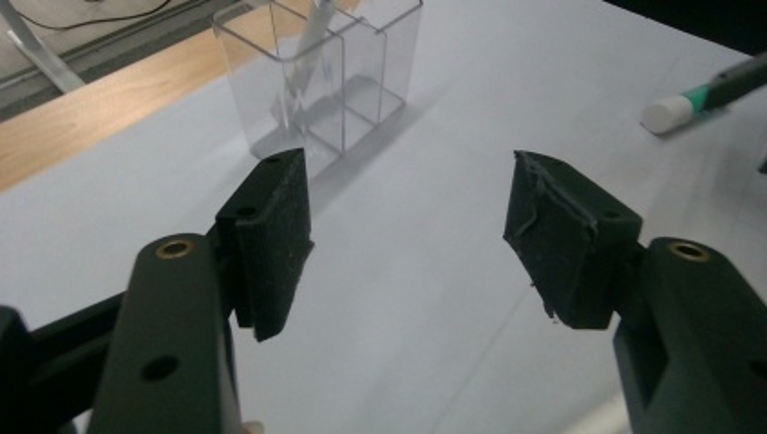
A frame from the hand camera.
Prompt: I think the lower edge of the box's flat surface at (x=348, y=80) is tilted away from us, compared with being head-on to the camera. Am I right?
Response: yes

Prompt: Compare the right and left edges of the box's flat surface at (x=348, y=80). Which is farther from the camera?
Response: the right edge

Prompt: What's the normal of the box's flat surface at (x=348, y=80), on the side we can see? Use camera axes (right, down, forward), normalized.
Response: (0.78, 0.56, -0.29)

